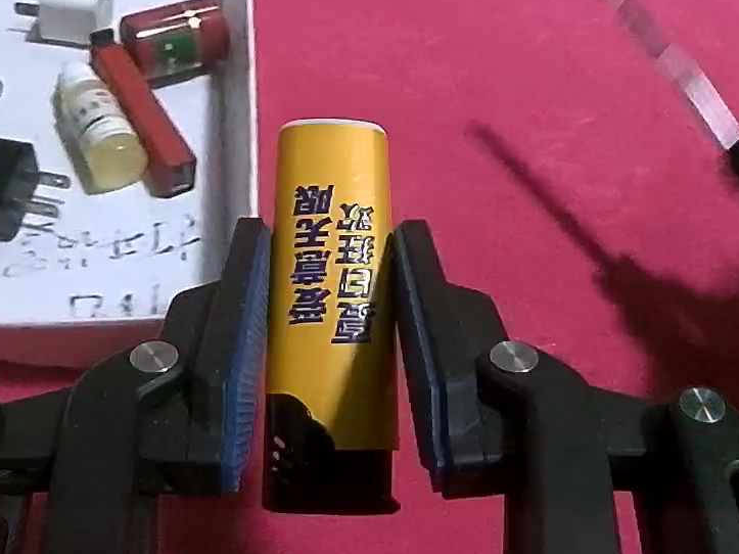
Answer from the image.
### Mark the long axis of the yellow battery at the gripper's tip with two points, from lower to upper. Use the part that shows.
(328,512) and (328,119)

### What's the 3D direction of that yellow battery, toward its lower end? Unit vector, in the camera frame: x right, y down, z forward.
x=0.03, y=0.96, z=-0.27

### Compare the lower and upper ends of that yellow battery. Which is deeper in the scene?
Upper.

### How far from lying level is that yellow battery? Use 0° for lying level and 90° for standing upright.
17 degrees.

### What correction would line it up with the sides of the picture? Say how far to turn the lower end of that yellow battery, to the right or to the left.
0 degrees.

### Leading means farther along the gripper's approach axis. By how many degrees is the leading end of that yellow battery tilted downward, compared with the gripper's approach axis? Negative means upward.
-42

